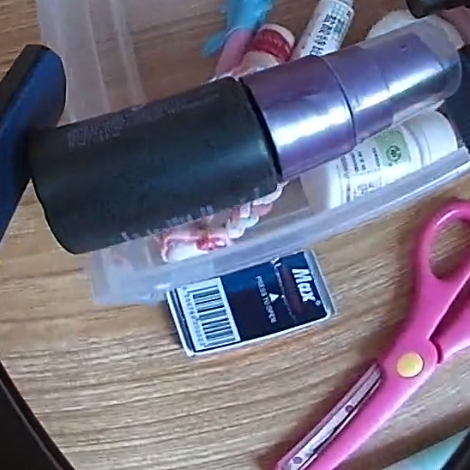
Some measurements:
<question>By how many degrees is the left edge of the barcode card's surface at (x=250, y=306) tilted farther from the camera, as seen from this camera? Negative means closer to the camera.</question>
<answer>0</answer>
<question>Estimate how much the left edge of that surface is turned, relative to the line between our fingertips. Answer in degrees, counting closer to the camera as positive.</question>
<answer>0</answer>
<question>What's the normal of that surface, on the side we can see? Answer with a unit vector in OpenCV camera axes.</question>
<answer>[-0.02, -0.12, -0.99]</answer>
